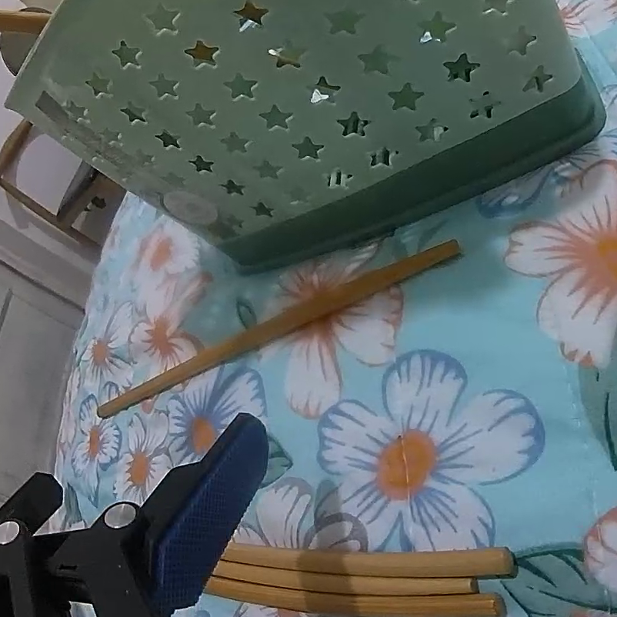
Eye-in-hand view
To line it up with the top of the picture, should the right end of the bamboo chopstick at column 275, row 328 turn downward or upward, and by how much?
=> turn it 25 deg down
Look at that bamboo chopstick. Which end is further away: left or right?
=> left
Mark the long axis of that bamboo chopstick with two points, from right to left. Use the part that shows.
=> column 459, row 244 and column 97, row 414
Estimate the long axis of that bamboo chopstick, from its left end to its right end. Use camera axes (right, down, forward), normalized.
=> (0.76, -0.35, -0.54)
